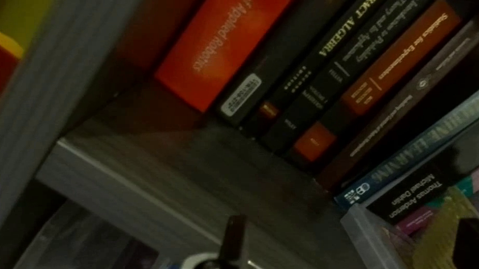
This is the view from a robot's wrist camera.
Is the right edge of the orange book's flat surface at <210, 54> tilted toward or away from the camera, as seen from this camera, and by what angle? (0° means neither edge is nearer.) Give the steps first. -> Normal (right, down, forward): (-0.01, 0.32, -0.95)
Result: Toward the camera by 4°
